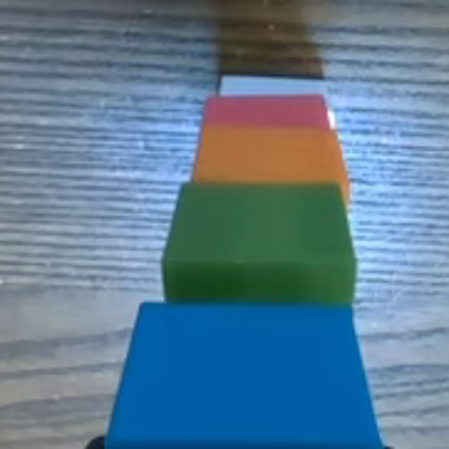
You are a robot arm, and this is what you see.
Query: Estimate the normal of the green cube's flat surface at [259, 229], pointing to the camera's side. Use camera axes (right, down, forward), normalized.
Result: x=-0.04, y=-0.85, z=-0.52
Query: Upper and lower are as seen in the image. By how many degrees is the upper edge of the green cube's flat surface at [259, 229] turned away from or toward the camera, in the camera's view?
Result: away from the camera by 58°
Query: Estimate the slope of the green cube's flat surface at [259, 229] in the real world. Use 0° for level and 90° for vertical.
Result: 83°
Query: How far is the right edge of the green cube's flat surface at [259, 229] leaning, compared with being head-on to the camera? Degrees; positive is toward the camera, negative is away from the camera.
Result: 2
